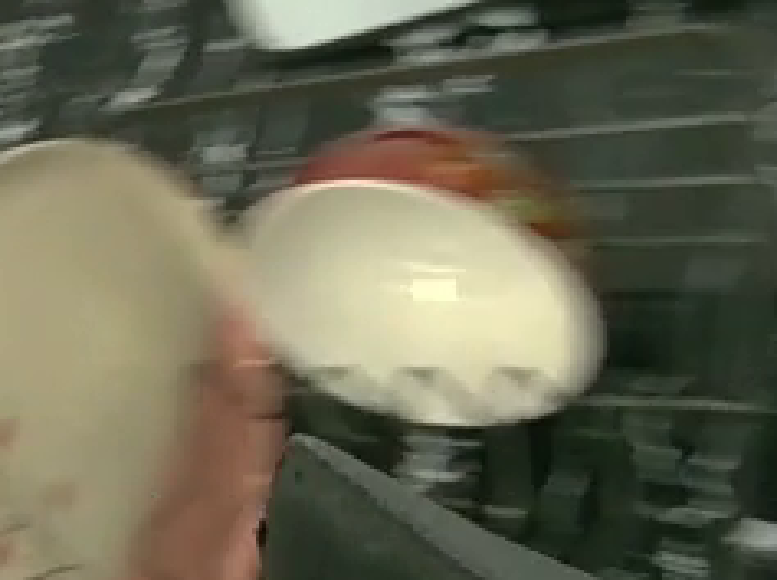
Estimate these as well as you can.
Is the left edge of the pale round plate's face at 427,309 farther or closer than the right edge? Farther
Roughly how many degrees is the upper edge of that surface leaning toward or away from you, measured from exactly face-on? Toward me by 44°
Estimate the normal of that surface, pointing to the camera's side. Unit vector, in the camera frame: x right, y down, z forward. [-0.34, 0.65, -0.68]
